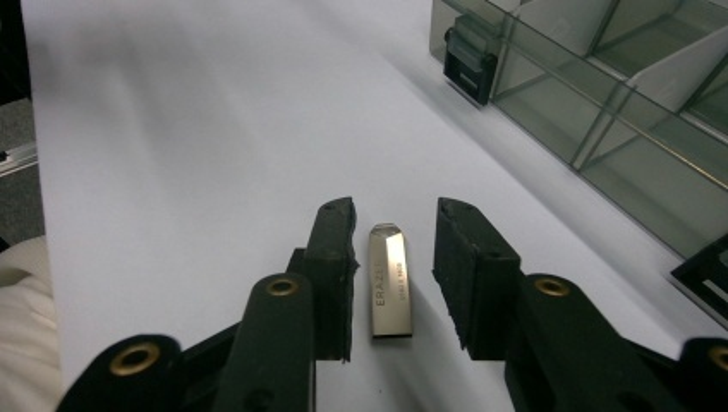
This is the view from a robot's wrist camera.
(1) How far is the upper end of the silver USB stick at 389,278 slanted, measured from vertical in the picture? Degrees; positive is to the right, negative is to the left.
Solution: -3
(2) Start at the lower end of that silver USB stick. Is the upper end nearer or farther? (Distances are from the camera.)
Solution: Farther.
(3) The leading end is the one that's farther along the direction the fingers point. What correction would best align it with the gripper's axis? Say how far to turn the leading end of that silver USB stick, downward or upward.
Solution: Turn it down by 38°.
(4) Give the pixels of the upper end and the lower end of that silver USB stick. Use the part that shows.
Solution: 386,223 and 391,336
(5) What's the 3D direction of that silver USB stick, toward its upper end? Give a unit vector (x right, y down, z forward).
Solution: [-0.01, -0.83, 0.55]
